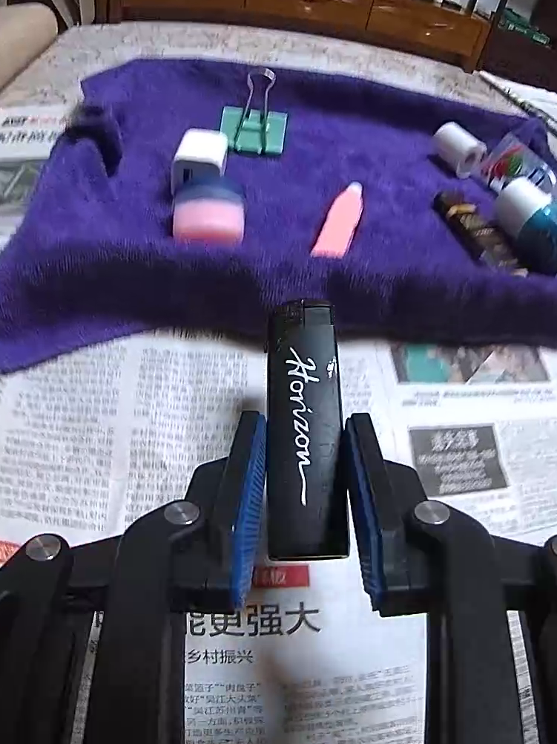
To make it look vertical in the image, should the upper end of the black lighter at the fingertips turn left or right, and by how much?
turn it right by 1 degree
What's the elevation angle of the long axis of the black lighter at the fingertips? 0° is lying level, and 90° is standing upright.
12 degrees
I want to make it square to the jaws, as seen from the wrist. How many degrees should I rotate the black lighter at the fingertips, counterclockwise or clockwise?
turn it clockwise by 1 degree
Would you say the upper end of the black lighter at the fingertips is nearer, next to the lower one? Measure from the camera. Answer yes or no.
no
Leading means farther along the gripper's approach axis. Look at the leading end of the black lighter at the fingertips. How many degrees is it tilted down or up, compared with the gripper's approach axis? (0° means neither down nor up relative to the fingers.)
up by 47 degrees
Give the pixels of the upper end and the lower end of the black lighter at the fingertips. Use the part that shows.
(302, 300) and (306, 561)
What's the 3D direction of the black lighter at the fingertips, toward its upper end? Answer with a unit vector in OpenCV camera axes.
x=0.01, y=-0.94, z=0.35
